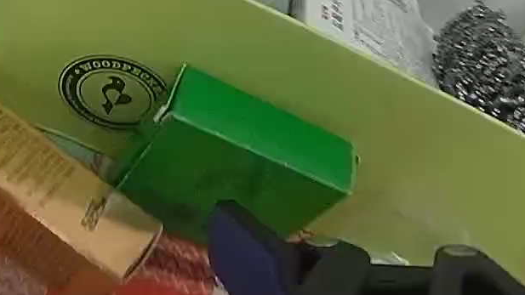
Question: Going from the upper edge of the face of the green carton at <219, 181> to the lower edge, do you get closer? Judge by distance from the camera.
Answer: No.

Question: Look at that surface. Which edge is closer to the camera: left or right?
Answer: Right.

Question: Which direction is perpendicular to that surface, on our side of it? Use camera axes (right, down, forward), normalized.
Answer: x=-0.07, y=0.77, z=-0.63

